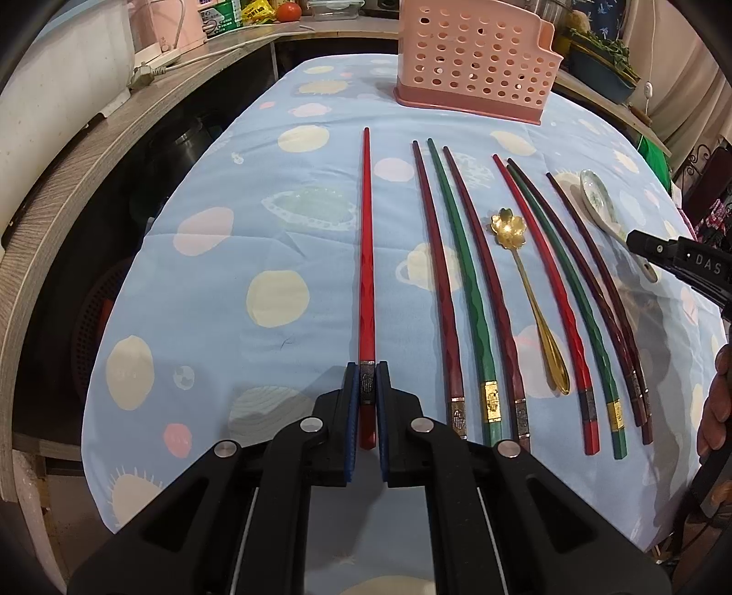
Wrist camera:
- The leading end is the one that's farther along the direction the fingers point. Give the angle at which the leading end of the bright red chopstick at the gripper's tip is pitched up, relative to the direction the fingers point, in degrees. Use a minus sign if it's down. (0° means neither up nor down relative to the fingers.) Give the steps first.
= Ends: upper (x=366, y=127); lower (x=367, y=449)
Axis, lower to upper (right, down, forward): (0.00, -0.89, 0.46)
Fingers: (-0.01, -0.27, 0.96)
Result: 47
